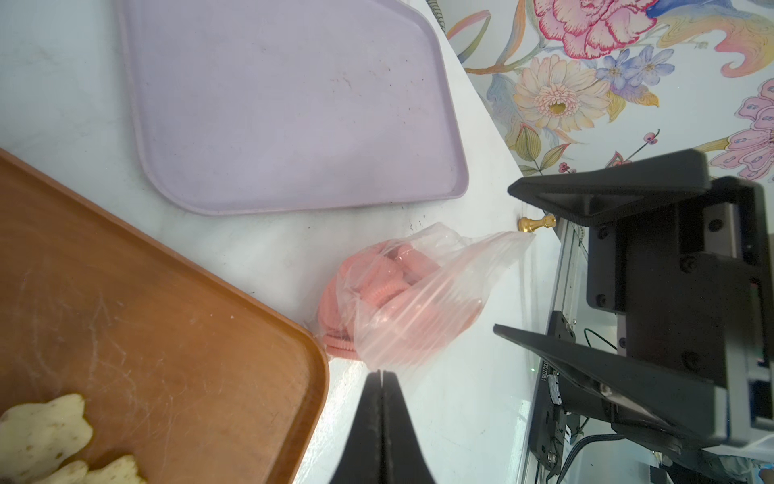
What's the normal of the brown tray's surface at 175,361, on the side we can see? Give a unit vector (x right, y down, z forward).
(0.61, -0.15, -0.77)
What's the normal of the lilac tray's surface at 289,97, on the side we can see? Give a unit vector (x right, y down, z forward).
(0.62, -0.17, -0.77)
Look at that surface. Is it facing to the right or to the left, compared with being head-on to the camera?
To the right
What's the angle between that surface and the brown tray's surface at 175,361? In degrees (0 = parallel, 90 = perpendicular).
1 deg
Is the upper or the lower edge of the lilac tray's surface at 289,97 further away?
The upper edge
